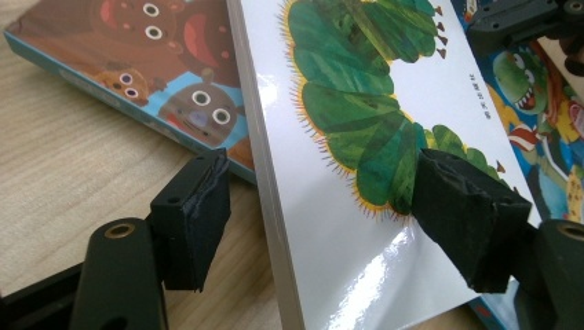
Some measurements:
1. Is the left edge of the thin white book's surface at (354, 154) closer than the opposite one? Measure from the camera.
Yes.
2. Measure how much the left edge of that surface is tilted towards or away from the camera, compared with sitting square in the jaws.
Towards by 23°.
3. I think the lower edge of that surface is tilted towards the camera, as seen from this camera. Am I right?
Yes.
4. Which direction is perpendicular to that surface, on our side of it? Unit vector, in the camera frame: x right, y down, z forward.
x=0.39, y=-0.31, z=-0.87
